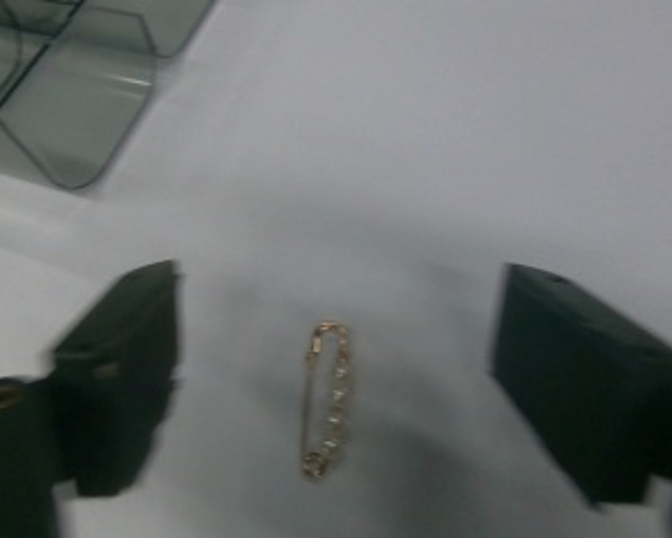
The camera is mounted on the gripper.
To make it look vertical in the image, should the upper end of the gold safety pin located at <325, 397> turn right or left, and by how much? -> turn it 4° left
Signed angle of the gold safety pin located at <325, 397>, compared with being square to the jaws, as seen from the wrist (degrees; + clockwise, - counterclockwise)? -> 8
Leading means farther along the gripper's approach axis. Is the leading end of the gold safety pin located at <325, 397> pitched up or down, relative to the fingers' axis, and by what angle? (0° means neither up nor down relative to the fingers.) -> 48° up
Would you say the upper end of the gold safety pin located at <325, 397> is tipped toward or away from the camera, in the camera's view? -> away
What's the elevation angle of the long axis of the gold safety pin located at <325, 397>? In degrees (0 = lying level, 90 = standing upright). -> 0°
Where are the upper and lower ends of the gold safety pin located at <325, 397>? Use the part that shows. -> <331, 321> and <320, 479>
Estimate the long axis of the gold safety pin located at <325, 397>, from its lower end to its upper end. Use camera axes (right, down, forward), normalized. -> (0.06, -0.91, 0.41)
